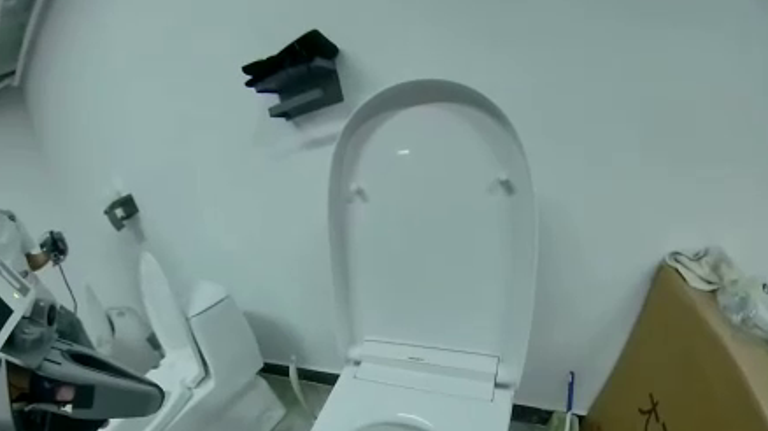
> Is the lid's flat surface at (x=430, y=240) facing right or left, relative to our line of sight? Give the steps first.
Normal (right, down, forward): x=-0.35, y=0.04, z=-0.94
Result: left
